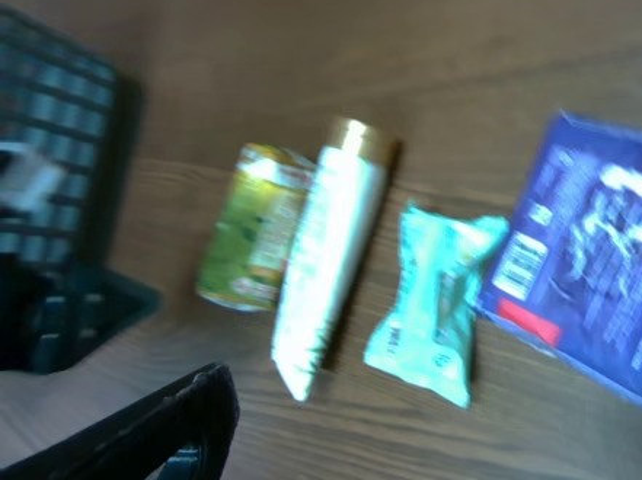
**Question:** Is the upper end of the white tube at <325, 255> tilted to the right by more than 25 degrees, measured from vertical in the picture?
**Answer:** nope

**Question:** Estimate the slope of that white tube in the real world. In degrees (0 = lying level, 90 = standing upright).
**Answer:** 5 degrees

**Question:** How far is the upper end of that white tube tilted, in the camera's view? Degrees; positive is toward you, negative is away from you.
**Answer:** 12

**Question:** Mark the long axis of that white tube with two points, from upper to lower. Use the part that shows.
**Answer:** <364, 124> and <283, 397>

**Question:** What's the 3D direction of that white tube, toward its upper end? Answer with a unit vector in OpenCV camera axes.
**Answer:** x=0.26, y=-0.95, z=-0.17

